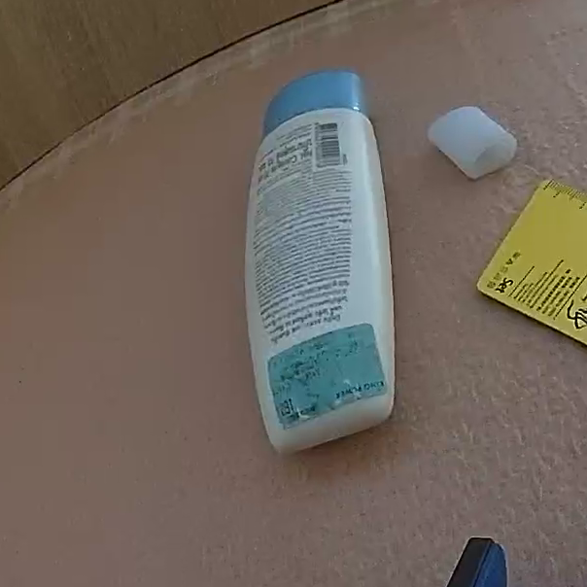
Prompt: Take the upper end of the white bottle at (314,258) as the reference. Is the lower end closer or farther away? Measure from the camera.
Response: closer

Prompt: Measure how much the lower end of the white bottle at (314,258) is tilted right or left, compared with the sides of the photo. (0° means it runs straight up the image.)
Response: right by 2 degrees

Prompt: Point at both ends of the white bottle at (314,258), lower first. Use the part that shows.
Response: (332,446) and (316,70)

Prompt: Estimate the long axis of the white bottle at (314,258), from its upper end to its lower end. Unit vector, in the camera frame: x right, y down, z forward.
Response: [0.05, 0.82, -0.57]

